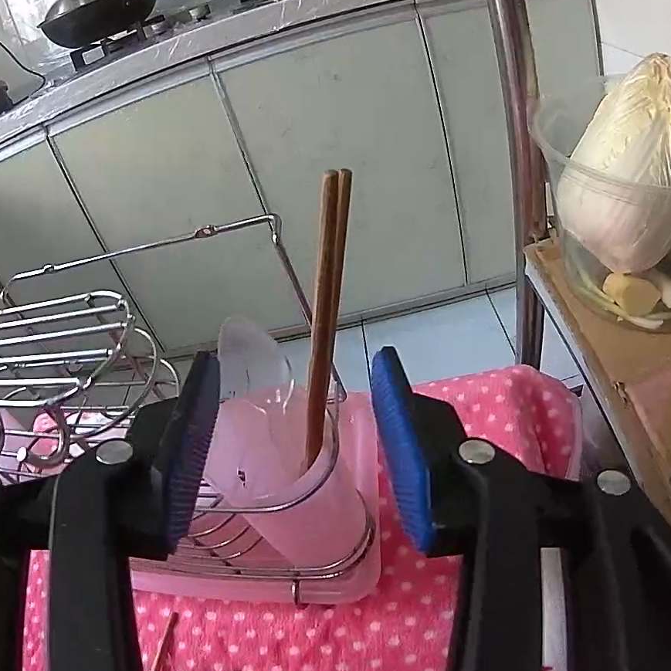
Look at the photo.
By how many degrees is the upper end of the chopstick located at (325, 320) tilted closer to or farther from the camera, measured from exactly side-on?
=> closer by 32°
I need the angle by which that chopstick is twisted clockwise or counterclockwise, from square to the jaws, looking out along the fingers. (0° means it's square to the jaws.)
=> CW by 3°
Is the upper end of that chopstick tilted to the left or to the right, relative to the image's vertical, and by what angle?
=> right by 5°
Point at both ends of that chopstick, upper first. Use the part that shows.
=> (337, 169) and (310, 470)
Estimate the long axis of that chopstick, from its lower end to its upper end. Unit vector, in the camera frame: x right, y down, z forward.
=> (0.09, -0.86, -0.50)
